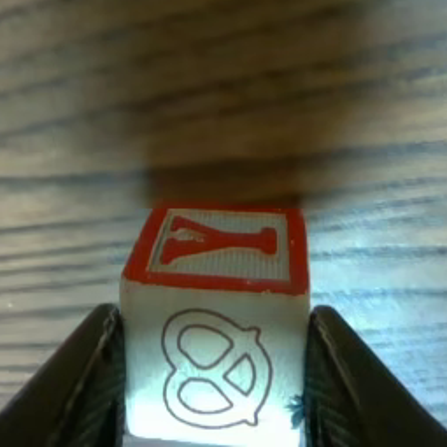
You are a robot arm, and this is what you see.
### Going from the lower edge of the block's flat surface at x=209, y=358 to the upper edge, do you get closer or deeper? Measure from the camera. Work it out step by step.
Normal (right, down, forward): x=-0.06, y=0.34, z=-0.94
Result: closer

